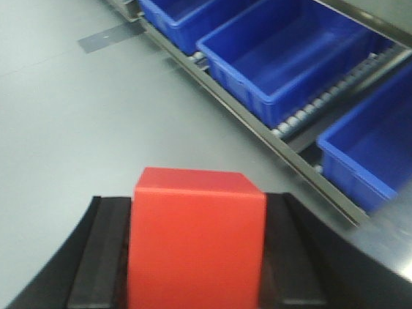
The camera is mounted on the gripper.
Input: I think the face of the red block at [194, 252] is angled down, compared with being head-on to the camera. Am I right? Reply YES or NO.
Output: YES
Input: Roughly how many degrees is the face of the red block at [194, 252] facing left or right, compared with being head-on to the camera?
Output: 5° right
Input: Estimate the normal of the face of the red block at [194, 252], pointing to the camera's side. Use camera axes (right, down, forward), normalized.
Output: x=0.11, y=0.17, z=-0.98
